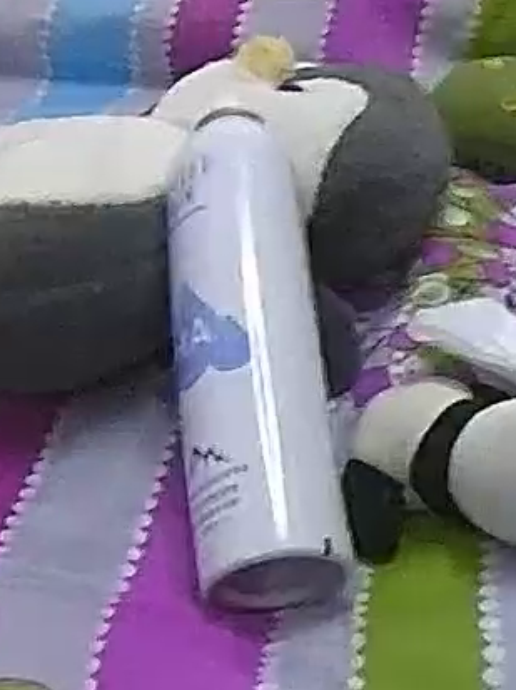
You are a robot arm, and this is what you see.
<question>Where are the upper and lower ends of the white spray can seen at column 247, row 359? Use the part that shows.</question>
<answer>column 234, row 109 and column 273, row 610</answer>
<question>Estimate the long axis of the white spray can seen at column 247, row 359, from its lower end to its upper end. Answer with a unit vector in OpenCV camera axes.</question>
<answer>x=-0.08, y=-0.84, z=0.54</answer>
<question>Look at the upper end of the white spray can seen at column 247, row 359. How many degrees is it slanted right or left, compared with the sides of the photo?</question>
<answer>Left by 4 deg</answer>
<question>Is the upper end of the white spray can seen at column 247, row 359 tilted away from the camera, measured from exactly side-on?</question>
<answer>Yes</answer>
